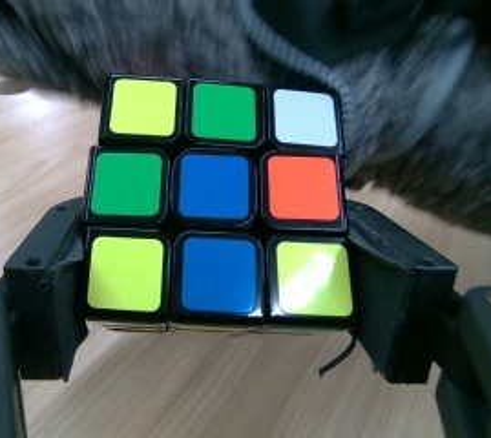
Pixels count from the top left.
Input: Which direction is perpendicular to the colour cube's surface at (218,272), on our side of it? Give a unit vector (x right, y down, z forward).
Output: x=0.17, y=-0.24, z=-0.96
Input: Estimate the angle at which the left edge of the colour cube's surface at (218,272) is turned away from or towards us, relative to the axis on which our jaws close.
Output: Away by 1°.
